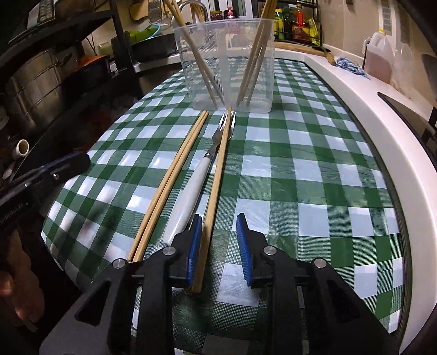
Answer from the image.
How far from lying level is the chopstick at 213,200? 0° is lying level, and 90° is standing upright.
2 degrees.
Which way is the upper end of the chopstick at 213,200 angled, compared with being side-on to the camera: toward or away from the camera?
Away from the camera.
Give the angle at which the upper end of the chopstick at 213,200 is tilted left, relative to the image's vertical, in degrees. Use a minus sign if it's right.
-11
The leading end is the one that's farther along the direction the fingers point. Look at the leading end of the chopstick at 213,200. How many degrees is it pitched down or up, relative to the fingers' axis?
Up by 39 degrees.
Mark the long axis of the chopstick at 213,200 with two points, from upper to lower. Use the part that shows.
230,107 and 195,293
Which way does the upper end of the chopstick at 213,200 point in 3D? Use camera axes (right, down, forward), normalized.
x=0.15, y=-0.79, z=0.60
